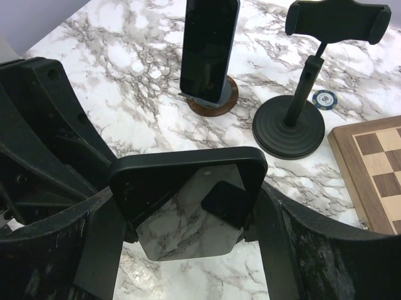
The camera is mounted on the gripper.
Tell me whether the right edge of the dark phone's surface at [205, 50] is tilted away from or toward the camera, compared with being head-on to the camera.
Toward the camera
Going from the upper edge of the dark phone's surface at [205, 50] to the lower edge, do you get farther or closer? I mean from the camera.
Farther
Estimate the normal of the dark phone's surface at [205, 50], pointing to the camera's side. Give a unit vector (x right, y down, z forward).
x=-0.42, y=0.51, z=-0.75
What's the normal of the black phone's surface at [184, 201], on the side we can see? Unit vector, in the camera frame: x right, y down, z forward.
x=0.12, y=0.73, z=-0.67
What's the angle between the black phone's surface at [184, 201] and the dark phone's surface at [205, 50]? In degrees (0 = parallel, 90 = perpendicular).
34°
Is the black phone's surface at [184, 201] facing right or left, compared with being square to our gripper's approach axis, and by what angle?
Right by 7°
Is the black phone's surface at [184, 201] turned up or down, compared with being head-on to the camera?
Down
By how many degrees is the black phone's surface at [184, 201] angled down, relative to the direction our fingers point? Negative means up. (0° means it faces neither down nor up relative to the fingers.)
-2
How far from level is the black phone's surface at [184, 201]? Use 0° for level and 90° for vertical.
72°
